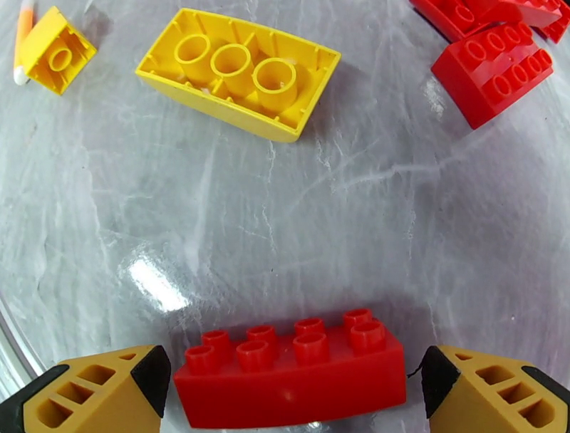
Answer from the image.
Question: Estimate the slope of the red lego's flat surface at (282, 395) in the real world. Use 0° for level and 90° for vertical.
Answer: 1°.

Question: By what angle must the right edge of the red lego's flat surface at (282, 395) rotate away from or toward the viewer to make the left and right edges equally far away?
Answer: Turn it 3° away from the viewer.

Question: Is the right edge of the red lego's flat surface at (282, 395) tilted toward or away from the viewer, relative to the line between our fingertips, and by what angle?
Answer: 1° toward.

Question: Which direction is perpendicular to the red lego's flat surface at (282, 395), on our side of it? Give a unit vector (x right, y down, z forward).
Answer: x=-0.04, y=-0.08, z=-1.00

